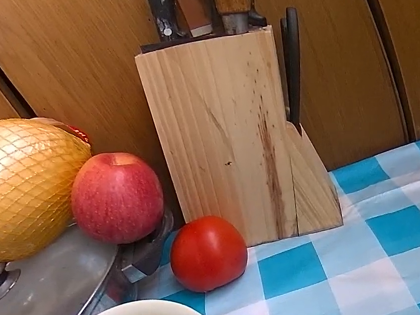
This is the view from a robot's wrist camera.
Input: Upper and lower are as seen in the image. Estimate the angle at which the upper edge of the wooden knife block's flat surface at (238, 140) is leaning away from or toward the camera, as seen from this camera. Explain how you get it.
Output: Normal (right, down, forward): x=-0.16, y=0.42, z=-0.89
Result: 22° toward
